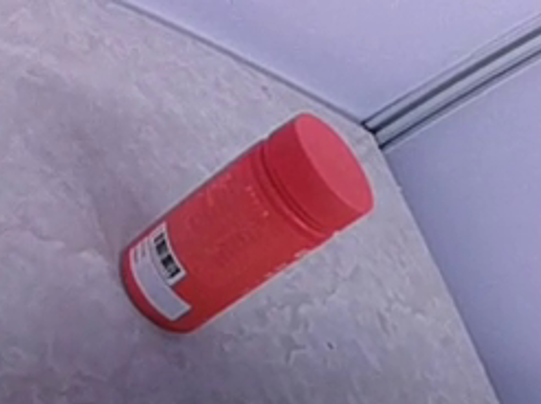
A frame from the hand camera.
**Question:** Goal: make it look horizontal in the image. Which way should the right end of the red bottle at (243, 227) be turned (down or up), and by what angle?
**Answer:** Turn it 36 degrees down.

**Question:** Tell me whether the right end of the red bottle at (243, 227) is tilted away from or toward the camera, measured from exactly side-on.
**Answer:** Toward the camera.

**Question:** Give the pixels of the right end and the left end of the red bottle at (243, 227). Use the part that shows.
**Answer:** (352, 152) and (137, 307)

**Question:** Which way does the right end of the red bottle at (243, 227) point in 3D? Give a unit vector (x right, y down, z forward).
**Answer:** x=0.75, y=-0.54, z=-0.38

